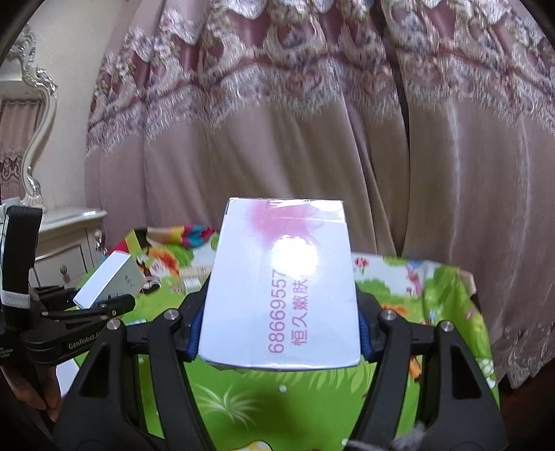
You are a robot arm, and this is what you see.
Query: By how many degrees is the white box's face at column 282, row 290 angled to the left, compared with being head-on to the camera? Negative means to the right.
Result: -1
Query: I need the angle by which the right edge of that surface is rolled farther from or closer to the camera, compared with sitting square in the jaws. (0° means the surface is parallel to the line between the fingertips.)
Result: 0°
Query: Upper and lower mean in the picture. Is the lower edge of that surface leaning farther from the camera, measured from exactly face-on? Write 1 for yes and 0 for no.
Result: 0
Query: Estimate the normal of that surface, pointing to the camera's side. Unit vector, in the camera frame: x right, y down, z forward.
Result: (0.00, -0.59, -0.81)
